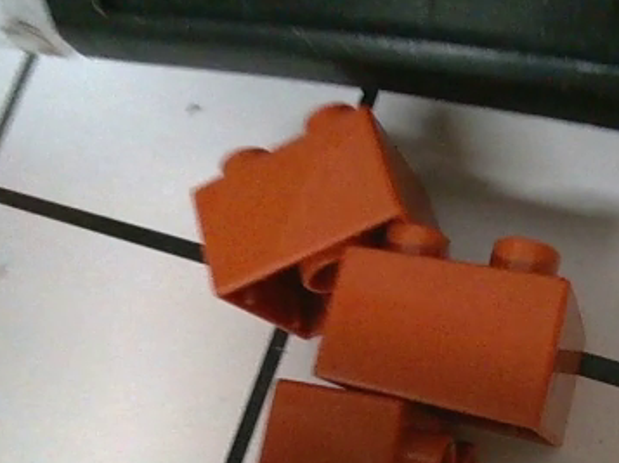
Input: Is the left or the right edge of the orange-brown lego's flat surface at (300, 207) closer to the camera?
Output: The right edge.
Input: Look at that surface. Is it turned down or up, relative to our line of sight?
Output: Up.
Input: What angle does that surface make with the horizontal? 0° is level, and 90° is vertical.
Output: 2 deg.
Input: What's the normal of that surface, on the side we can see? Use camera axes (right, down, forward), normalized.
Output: (-0.44, -0.33, -0.84)
